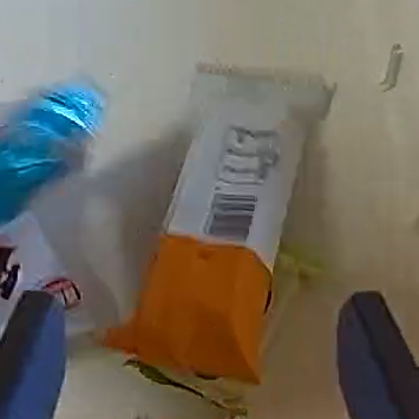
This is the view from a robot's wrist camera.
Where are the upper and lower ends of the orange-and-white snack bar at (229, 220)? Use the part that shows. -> (266, 63) and (190, 378)
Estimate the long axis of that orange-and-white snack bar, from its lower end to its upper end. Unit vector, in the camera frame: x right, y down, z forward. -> [0.23, -0.93, 0.30]
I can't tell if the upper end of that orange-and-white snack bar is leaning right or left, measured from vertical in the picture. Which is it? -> right
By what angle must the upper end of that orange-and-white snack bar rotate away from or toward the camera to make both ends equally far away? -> turn it toward the camera by 18°
